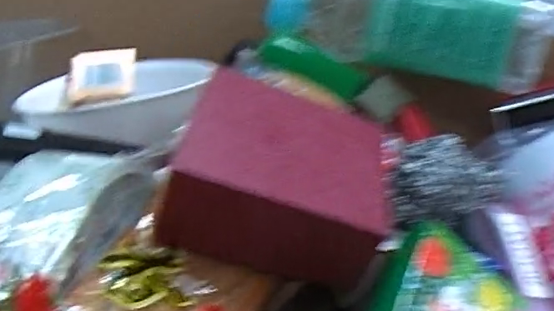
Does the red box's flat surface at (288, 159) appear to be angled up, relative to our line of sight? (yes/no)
yes
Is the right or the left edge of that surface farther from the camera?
right
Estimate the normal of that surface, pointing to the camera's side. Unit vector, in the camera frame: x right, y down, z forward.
x=0.37, y=-0.72, z=-0.59
